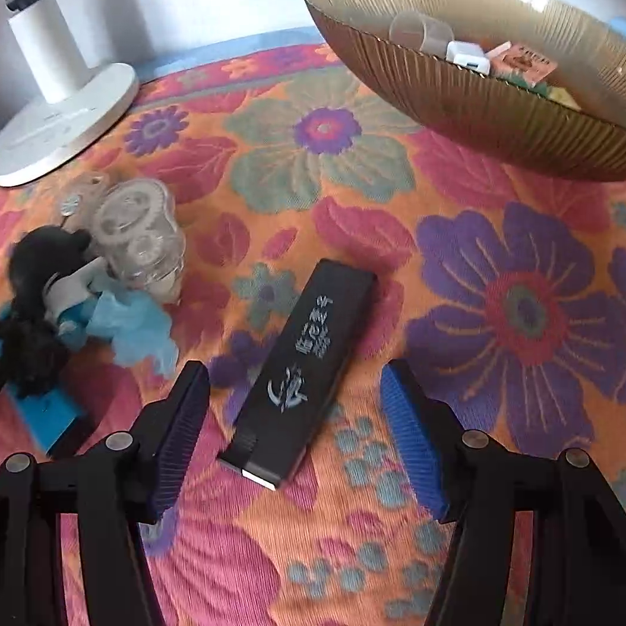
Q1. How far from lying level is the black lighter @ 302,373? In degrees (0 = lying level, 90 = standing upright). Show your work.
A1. Ends: lower 252,480; upper 349,263
Axis, upper to lower (right, down, forward): [-0.38, 0.84, -0.38]
Up: [-0.06, -0.45, -0.89]
Result: 1°

